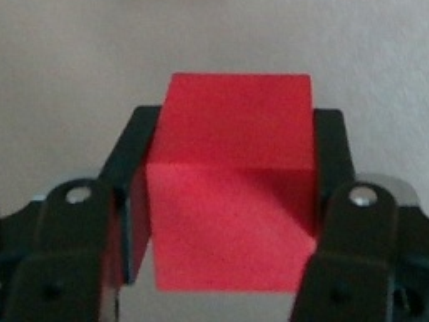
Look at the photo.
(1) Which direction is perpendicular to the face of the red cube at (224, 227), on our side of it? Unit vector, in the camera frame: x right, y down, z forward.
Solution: x=-0.12, y=0.54, z=-0.83
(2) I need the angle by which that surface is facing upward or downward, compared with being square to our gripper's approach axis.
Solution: 8° down
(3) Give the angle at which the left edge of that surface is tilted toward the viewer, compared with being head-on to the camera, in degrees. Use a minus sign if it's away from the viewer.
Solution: -7
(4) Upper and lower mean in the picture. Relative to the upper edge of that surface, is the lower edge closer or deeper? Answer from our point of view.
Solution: deeper
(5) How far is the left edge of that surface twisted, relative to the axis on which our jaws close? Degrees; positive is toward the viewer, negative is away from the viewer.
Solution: -2
